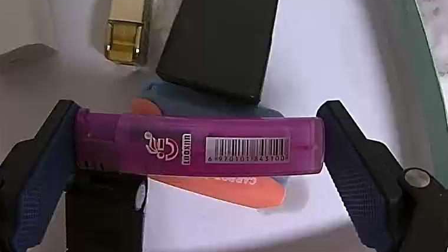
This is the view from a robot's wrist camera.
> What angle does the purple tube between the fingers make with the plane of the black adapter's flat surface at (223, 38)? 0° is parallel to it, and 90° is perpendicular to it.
2 degrees
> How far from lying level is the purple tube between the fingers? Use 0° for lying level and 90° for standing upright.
4 degrees
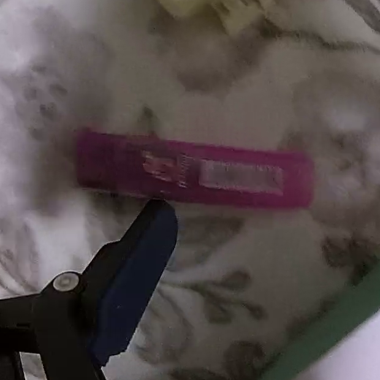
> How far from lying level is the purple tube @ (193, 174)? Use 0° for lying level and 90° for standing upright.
1 degree
